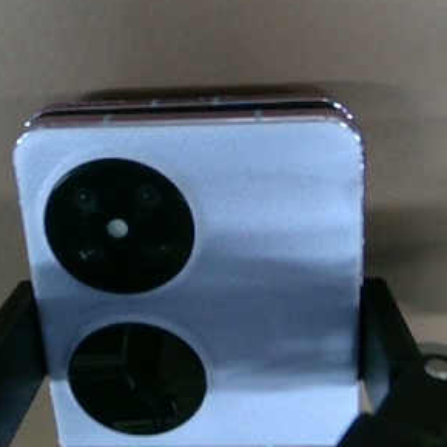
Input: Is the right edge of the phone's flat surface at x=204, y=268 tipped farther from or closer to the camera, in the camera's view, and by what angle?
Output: Closer to the camera by 3 degrees.
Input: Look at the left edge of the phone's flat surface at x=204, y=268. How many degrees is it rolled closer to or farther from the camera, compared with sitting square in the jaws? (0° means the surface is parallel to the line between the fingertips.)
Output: 0 degrees.
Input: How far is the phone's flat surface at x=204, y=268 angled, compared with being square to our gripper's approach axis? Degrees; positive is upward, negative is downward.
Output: -8
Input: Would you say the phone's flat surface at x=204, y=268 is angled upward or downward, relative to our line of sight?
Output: Downward.
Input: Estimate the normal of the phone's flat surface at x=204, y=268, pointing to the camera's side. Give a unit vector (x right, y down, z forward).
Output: (-0.02, 0.47, -0.88)
